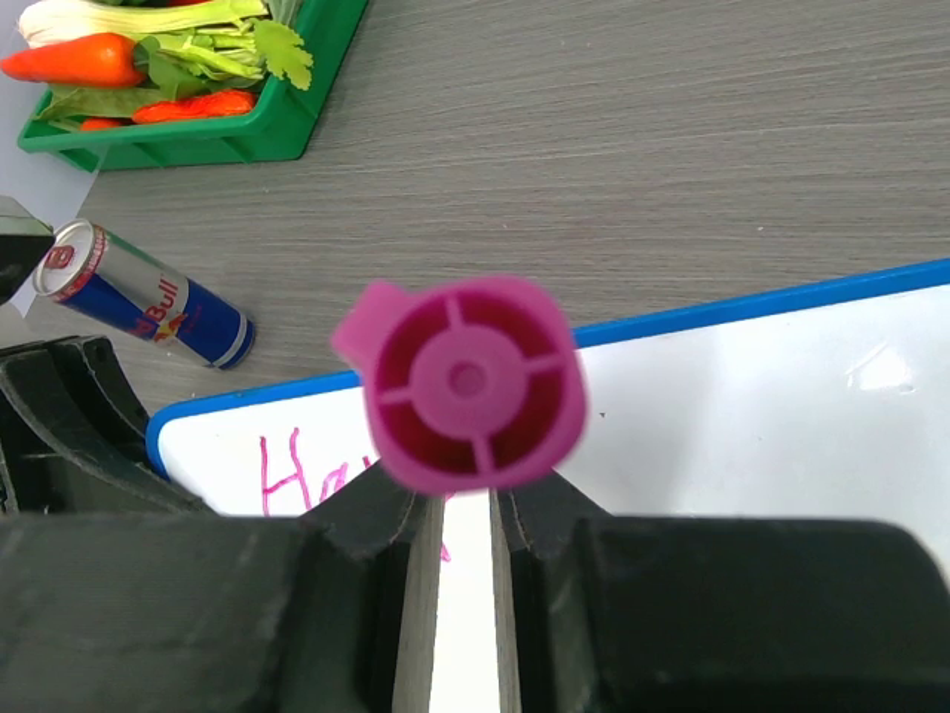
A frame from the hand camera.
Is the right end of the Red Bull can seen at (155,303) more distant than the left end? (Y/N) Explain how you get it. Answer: Ends: right (248,351); left (47,247)
Axis, left to right (right, down, forward): [0.43, 0.38, 0.82]
Result: Y
